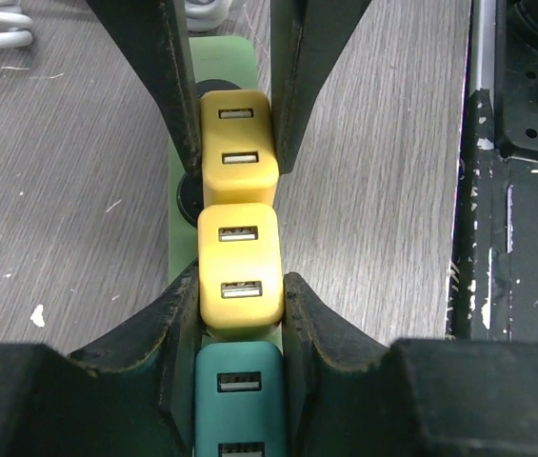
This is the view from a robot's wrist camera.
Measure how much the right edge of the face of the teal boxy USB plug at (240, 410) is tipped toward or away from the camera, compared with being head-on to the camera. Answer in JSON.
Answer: {"direction": "none", "degrees": 0}
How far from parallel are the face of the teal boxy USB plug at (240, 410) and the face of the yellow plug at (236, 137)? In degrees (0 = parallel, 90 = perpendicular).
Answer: 3 deg.
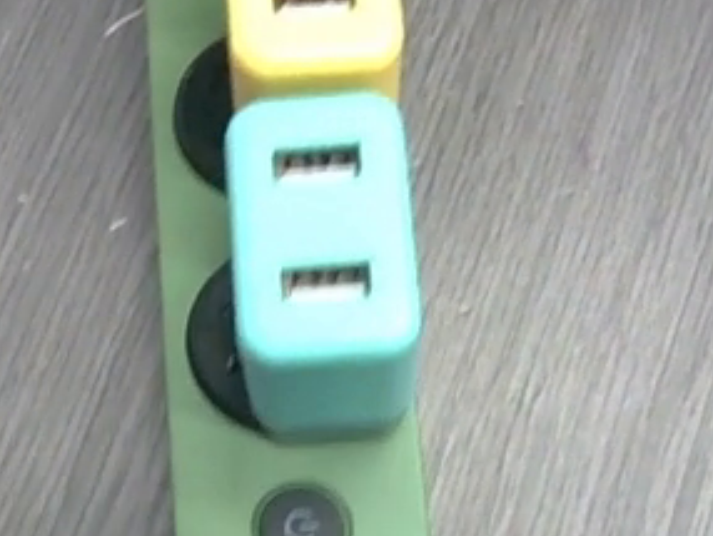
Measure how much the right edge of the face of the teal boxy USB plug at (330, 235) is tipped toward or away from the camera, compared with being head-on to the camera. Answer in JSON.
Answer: {"direction": "away", "degrees": 1}
